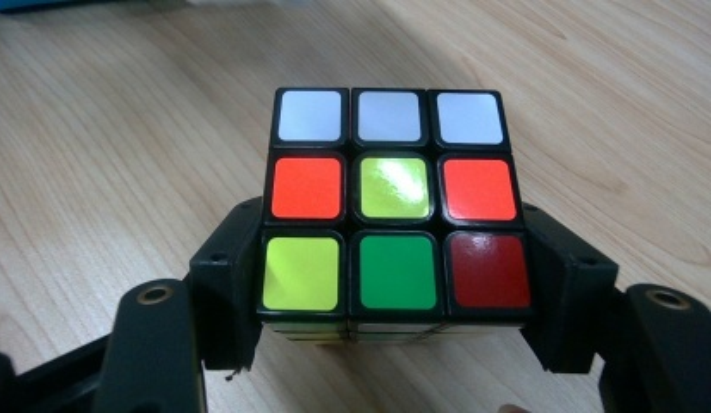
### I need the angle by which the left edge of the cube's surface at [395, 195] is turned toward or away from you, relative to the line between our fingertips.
1 degree toward

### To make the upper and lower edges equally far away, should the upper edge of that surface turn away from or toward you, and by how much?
turn it 30 degrees toward me

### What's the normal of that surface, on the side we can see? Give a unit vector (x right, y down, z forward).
(0.05, -0.47, -0.88)

